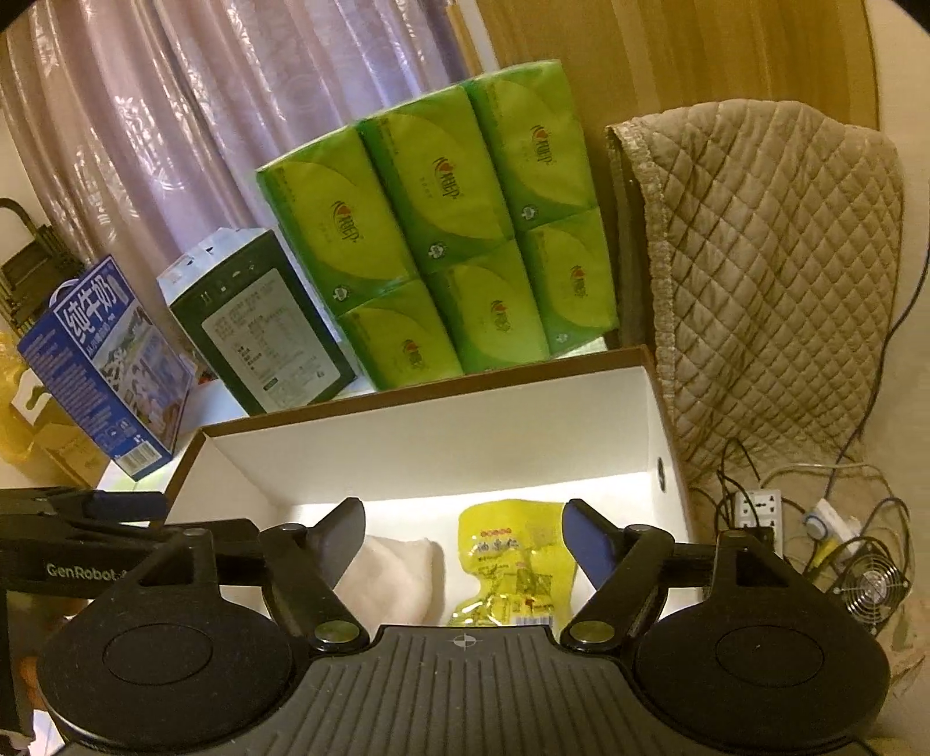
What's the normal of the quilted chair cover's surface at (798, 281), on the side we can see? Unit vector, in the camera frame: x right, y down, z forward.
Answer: [-0.03, 0.54, -0.84]
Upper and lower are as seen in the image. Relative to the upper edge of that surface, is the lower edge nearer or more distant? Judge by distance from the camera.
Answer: More distant
